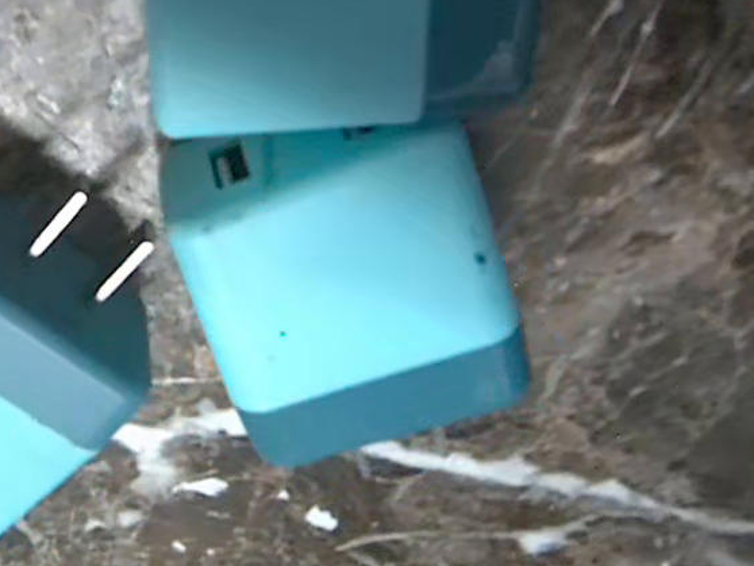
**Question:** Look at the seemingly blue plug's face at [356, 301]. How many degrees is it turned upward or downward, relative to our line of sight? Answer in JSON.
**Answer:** {"direction": "down", "degrees": 36}

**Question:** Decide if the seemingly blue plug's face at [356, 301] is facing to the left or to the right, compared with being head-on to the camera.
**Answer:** Right

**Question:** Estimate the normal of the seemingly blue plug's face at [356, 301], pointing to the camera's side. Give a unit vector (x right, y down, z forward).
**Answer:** x=0.24, y=0.56, z=-0.79

